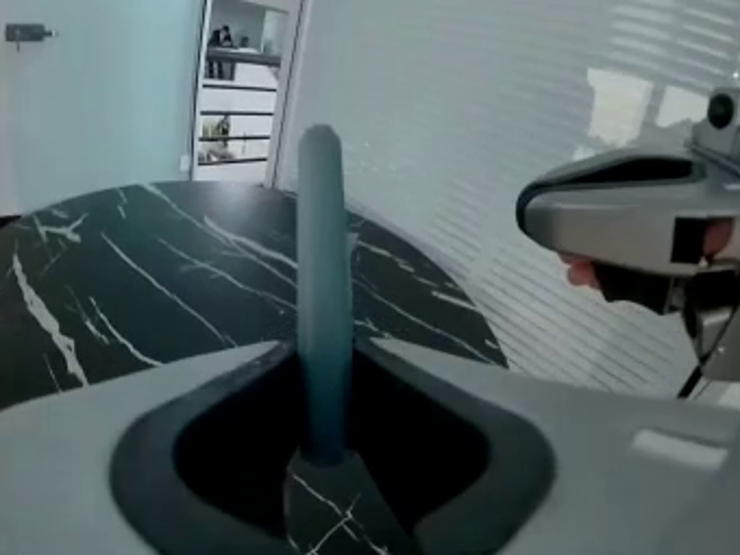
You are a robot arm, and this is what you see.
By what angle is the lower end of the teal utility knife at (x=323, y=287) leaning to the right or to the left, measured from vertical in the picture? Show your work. Ends: lower (x=329, y=464); upper (x=317, y=125)
Result: 2° right
